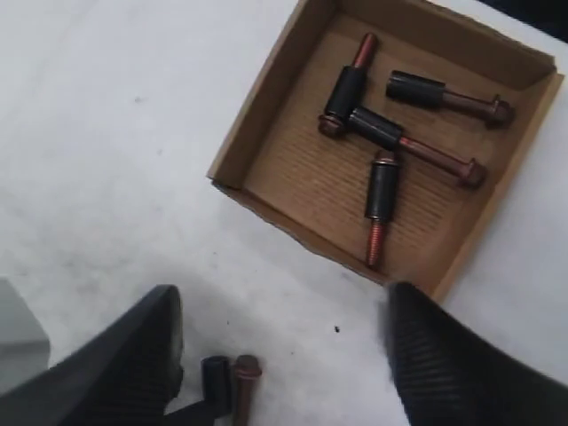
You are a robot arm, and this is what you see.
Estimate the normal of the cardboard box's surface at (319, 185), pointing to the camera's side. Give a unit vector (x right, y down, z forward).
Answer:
x=-0.17, y=-0.06, z=-0.98
